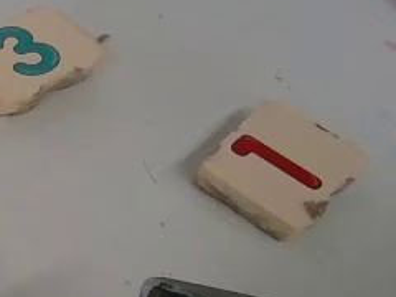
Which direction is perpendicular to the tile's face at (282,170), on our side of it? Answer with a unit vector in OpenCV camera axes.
x=0.38, y=-0.66, z=-0.65
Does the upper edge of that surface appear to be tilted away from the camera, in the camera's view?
Yes
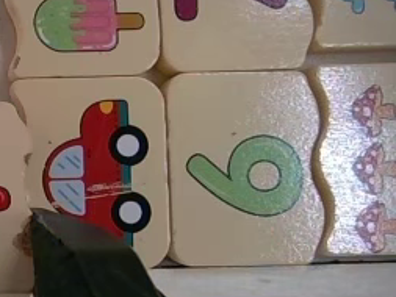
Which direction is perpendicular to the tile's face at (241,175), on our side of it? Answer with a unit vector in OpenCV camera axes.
x=0.43, y=-0.08, z=-0.90
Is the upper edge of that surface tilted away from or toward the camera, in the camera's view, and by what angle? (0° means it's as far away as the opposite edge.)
3° away
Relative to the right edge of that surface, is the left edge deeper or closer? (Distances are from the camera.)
Closer
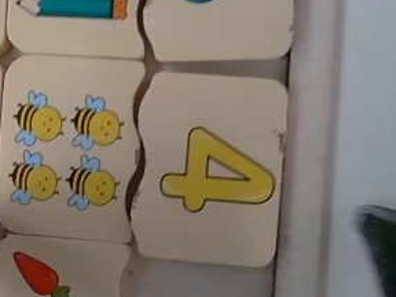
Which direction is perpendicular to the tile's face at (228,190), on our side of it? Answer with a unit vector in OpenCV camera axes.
x=0.03, y=-0.01, z=-1.00
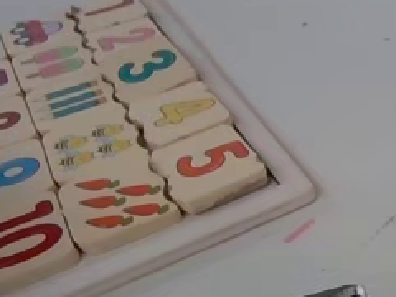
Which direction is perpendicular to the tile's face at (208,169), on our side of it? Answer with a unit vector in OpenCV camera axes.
x=-0.30, y=-0.81, z=-0.50
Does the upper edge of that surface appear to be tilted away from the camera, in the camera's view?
Yes
